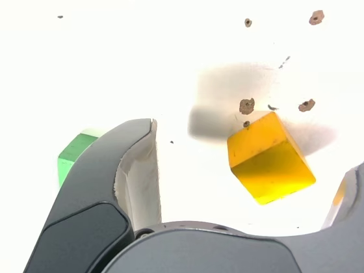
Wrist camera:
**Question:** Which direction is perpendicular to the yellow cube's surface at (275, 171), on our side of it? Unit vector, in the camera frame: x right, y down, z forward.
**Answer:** (-0.13, 0.42, -0.90)

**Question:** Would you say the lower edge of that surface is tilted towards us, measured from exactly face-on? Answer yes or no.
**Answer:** no

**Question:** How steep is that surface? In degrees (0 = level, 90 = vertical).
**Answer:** 4 degrees

